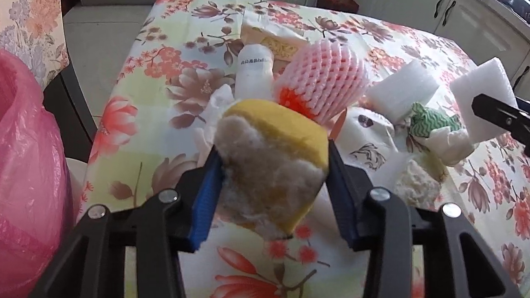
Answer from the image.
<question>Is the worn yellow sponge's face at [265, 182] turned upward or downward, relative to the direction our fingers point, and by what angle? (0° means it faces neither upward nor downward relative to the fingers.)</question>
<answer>up by 15°</answer>
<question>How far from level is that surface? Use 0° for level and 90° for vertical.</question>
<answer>53°</answer>
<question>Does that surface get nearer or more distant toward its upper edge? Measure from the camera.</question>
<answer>nearer</answer>
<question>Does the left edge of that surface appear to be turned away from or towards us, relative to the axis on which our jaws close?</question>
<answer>away</answer>
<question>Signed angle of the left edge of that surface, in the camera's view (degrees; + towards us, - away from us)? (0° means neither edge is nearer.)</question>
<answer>-16</answer>
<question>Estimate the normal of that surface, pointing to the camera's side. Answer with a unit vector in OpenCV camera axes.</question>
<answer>(-0.26, 0.24, -0.94)</answer>
